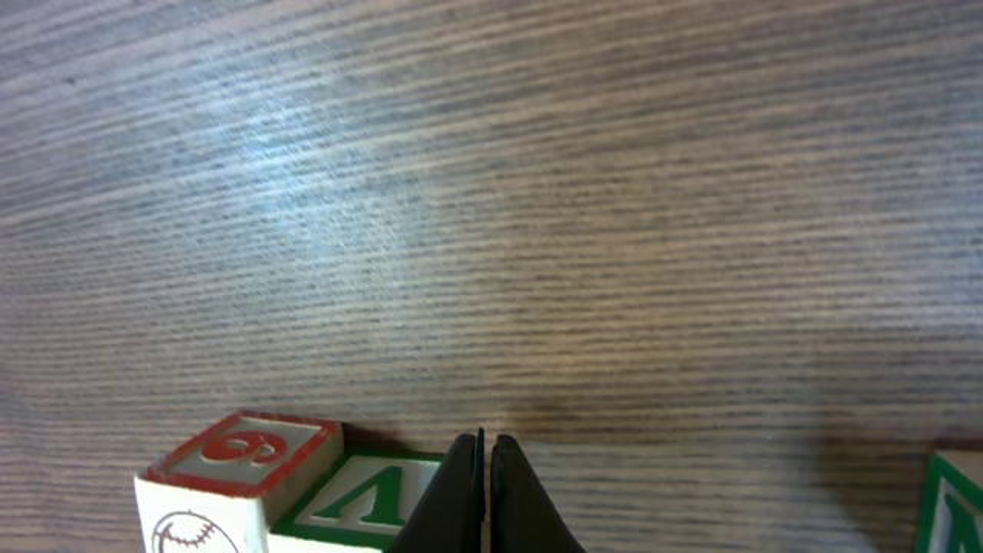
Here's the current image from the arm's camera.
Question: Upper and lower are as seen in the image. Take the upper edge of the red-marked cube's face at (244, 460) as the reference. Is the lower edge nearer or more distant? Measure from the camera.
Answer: nearer

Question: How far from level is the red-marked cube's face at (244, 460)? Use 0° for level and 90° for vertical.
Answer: 89°

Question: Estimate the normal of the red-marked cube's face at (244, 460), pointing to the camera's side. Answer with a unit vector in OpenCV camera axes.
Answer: x=0.01, y=-0.98, z=-0.18

